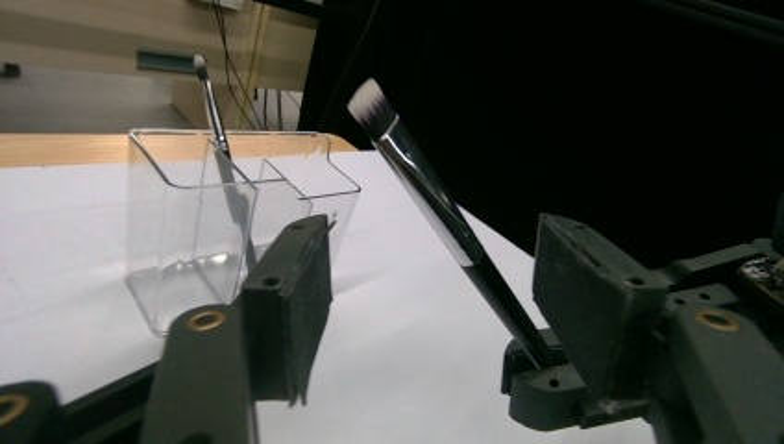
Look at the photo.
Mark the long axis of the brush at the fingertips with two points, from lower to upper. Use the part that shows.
(547, 368) and (357, 87)

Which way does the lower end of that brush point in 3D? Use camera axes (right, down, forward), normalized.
x=0.53, y=0.67, z=0.53

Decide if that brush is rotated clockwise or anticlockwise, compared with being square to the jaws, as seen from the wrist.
anticlockwise

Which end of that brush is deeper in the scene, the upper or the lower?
the lower end

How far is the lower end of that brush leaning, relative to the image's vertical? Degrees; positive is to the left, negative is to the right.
-34

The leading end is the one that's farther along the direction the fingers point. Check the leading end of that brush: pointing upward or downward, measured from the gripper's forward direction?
downward

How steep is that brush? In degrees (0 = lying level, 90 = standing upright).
38°

